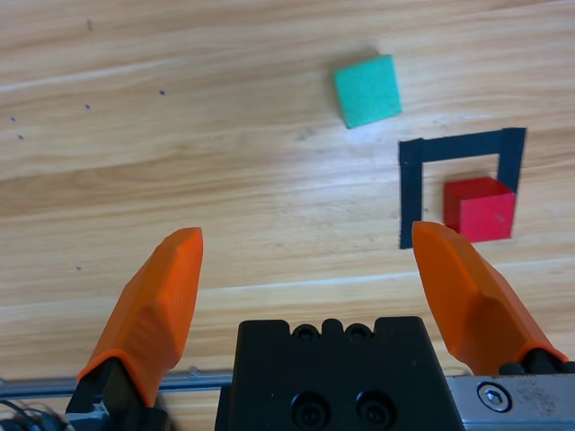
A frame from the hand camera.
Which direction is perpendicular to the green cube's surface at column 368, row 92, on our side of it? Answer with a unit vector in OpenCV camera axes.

[-0.06, 0.39, -0.92]

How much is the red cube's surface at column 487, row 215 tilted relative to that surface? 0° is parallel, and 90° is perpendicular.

2°.

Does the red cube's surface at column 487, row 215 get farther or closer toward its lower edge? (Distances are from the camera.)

Farther.

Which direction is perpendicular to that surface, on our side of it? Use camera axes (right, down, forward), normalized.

[-0.06, 0.42, -0.91]

